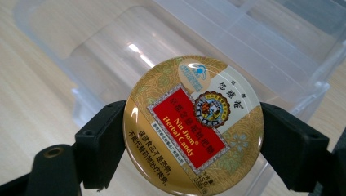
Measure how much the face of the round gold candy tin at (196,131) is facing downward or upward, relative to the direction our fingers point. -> Upward by 24 degrees
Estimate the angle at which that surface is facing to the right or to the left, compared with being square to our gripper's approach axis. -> To the left by 1 degree
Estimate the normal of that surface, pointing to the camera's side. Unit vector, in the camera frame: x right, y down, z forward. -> (-0.01, -0.11, -0.99)
